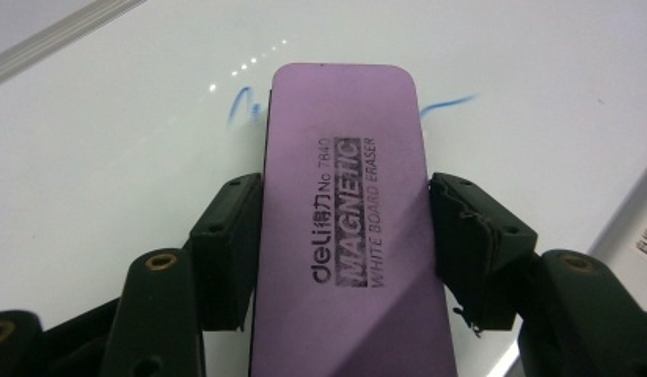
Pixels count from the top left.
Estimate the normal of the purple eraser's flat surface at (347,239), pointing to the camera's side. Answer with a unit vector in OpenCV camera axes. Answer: (0.04, -0.42, -0.91)
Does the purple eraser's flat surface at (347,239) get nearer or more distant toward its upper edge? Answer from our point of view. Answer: more distant
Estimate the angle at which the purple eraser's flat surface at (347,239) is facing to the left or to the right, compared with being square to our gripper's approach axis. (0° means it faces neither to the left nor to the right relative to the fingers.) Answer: right by 1°
